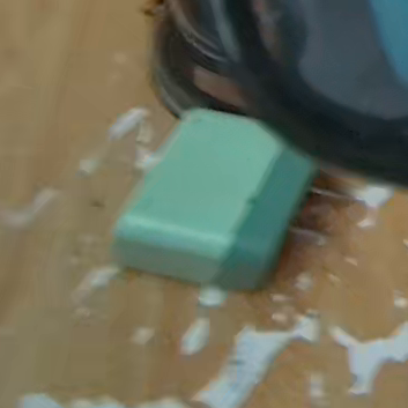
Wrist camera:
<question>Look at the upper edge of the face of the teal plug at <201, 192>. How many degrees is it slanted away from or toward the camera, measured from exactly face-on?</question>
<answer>Away by 24 degrees</answer>
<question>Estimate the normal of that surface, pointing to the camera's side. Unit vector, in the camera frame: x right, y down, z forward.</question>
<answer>(0.02, -0.39, -0.92)</answer>
